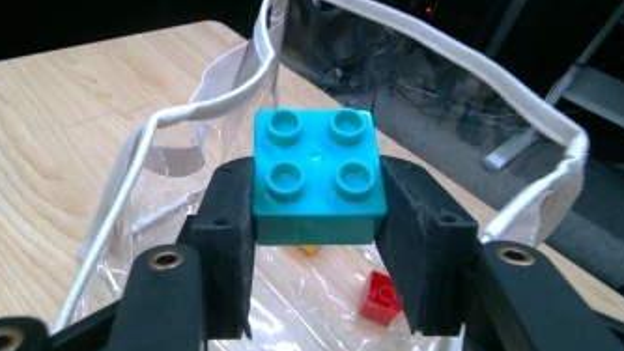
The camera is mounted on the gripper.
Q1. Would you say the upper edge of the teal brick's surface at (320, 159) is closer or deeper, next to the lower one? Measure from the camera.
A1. deeper

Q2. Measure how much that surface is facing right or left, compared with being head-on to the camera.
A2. 4° right

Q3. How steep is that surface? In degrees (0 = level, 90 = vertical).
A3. 18°

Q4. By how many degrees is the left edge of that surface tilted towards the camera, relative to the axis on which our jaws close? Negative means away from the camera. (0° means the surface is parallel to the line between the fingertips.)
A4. -1

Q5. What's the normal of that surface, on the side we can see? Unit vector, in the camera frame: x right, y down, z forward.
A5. x=0.05, y=-0.54, z=-0.84

